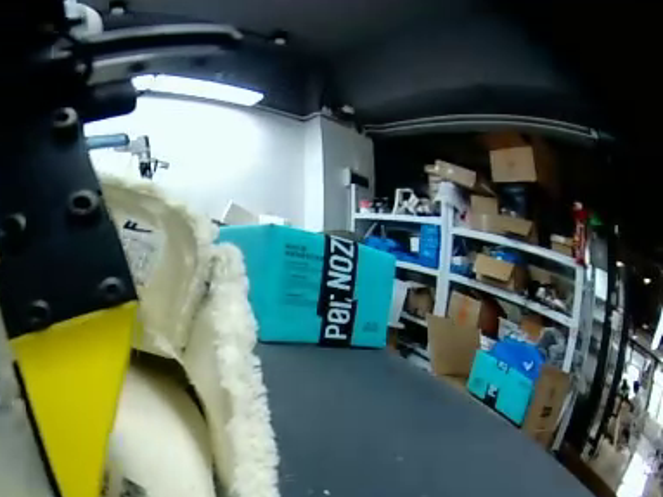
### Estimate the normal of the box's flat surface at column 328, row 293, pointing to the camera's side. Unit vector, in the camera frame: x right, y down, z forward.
(0.63, 0.04, -0.77)

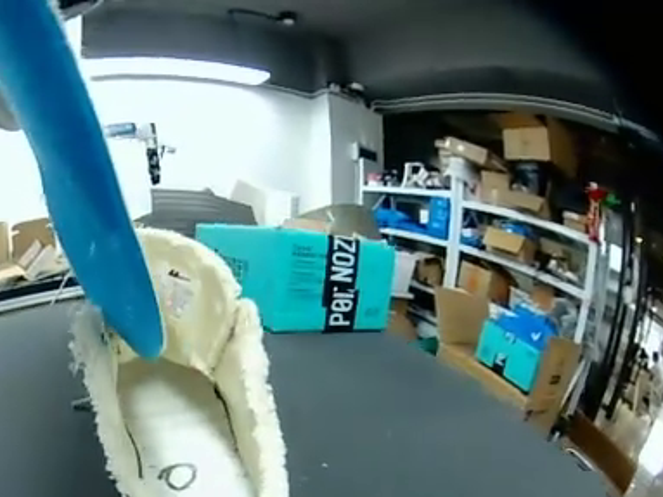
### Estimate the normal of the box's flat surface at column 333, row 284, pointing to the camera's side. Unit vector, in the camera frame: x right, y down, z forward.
(0.61, 0.10, -0.78)

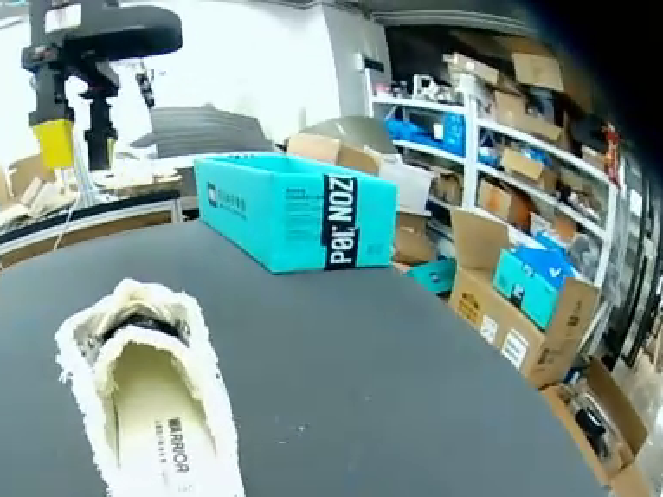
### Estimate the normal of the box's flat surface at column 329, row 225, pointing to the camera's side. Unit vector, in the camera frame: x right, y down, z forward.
(0.56, 0.30, -0.77)

